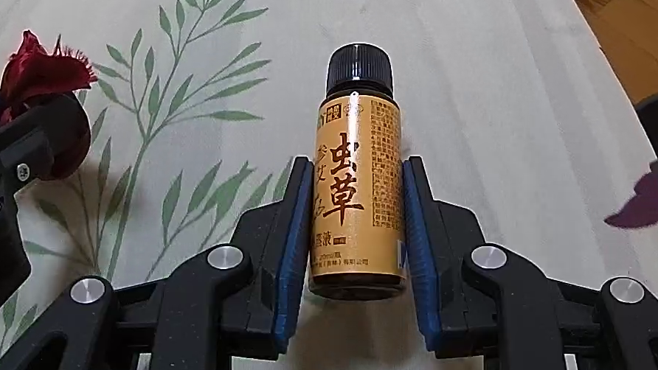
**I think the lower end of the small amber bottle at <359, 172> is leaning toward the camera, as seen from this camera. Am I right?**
Yep

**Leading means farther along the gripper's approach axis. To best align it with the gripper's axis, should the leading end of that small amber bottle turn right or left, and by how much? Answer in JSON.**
{"turn": "left", "degrees": 2}

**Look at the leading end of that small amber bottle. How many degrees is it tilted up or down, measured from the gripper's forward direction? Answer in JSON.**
{"direction": "up", "degrees": 34}

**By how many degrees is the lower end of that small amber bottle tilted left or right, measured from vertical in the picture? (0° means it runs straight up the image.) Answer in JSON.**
{"direction": "left", "degrees": 2}

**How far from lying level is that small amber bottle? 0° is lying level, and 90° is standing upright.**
1°

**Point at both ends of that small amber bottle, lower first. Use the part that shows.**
<354, 300> and <364, 43>

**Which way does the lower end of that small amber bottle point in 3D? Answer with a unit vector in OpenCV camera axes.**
(-0.07, 0.90, -0.43)

